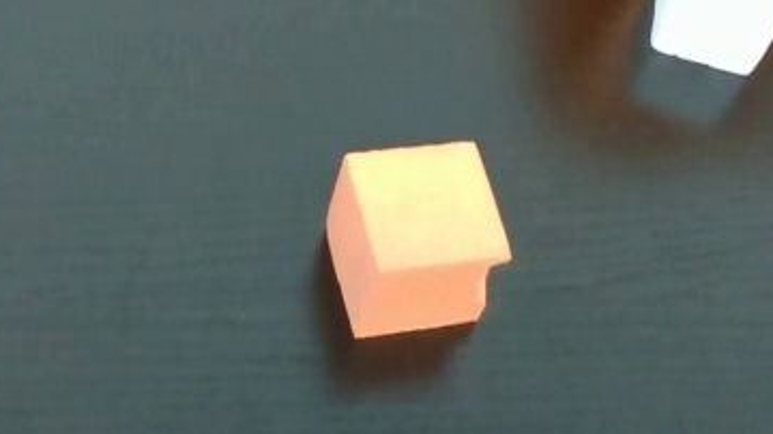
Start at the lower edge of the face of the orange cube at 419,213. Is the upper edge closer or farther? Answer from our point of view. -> farther
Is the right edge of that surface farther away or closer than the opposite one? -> farther away
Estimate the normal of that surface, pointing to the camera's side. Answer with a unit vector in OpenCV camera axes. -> [0.19, -0.55, -0.81]
